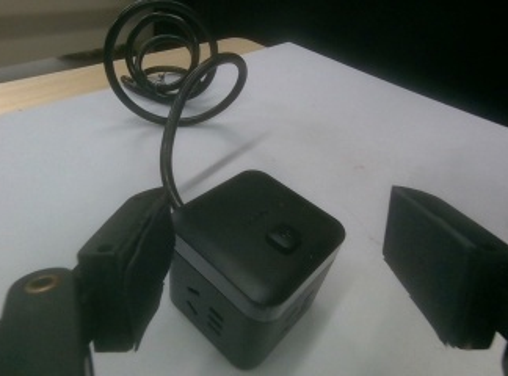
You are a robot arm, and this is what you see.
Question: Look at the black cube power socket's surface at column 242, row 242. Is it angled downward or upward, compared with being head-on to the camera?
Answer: upward

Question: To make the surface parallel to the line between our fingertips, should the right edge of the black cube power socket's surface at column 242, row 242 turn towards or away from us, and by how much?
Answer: turn it towards us by 8 degrees

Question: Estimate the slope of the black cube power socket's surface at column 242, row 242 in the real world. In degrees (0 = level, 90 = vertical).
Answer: 1 degree

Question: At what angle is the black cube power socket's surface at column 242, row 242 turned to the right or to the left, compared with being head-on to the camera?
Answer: to the right by 10 degrees

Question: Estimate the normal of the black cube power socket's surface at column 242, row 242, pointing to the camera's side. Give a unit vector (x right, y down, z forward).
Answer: (0.16, -0.74, -0.66)

